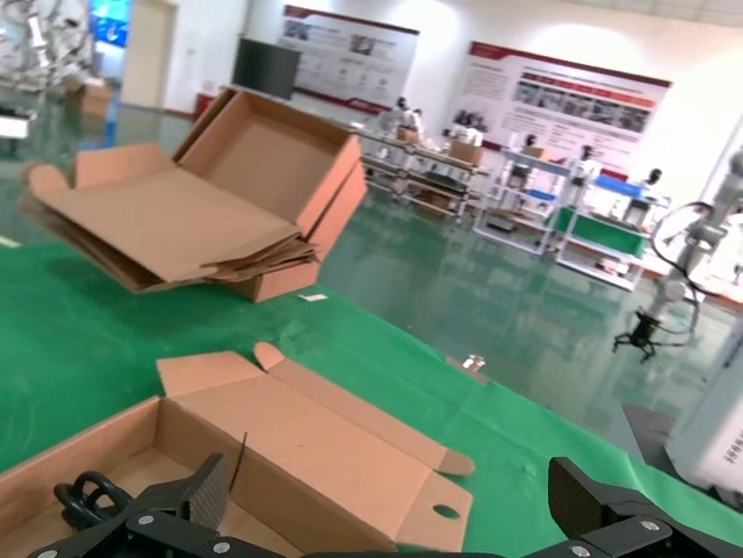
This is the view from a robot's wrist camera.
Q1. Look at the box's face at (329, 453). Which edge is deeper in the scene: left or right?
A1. right

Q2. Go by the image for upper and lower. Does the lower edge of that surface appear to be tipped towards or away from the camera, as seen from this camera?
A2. towards

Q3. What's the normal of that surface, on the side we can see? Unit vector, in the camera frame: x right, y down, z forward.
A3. [0.39, -0.92, -0.05]

